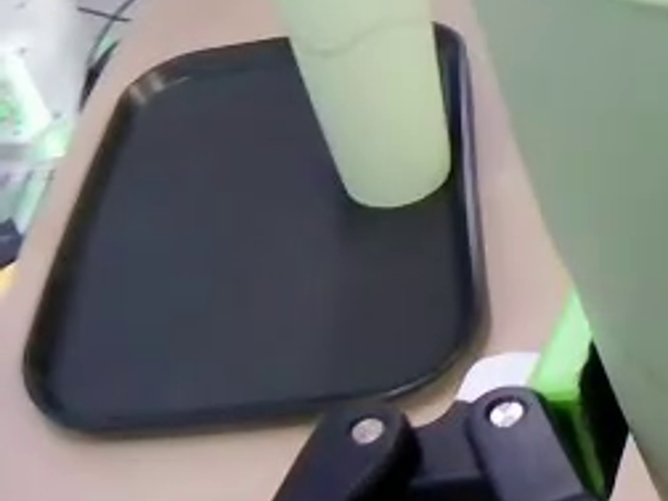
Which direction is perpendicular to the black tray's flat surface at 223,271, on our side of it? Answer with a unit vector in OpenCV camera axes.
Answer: (-0.28, -0.73, -0.63)
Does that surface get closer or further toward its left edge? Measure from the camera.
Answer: Further.
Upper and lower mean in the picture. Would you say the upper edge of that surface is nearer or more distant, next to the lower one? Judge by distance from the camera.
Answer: More distant.
